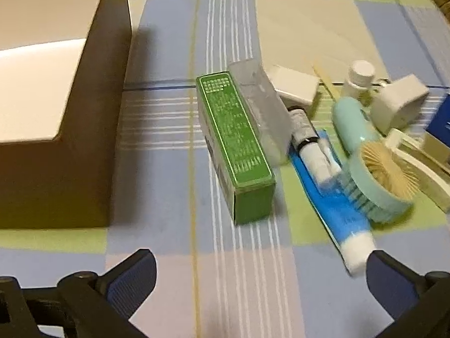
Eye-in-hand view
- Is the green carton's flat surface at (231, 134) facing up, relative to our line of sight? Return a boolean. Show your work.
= Normal (right, down, forward): (0.01, -0.55, -0.83)
Result: True
